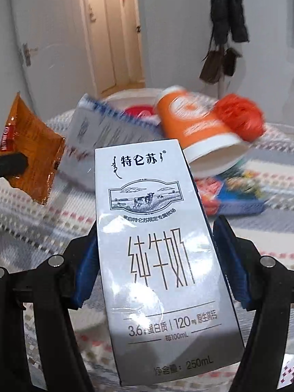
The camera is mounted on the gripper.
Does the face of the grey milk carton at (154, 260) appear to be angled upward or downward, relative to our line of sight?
up
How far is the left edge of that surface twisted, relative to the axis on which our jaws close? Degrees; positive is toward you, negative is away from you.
0
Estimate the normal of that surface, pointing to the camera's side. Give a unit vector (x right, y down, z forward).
(-0.05, -0.54, -0.84)
